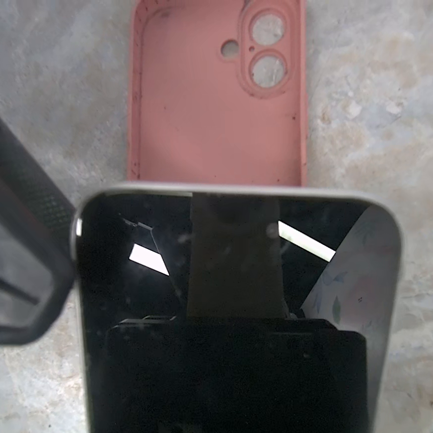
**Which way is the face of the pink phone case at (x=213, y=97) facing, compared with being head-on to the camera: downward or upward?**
up

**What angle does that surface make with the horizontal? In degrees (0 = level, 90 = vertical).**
0 deg

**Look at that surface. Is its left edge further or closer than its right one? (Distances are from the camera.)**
further

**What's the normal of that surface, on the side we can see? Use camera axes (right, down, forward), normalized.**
(-0.13, -0.27, -0.95)

